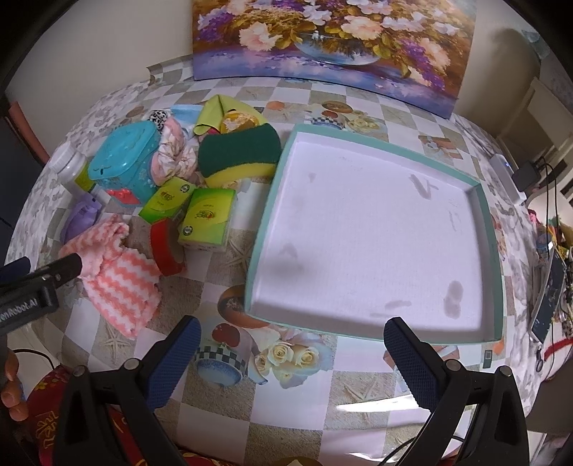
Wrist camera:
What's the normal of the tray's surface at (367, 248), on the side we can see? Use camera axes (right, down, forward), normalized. x=0.01, y=-0.43, z=-0.90
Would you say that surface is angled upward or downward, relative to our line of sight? up
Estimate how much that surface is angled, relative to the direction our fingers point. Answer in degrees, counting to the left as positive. -2
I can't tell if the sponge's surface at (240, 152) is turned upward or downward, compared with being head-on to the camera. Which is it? up
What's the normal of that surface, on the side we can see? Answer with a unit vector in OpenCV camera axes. x=0.00, y=-0.39, z=-0.92
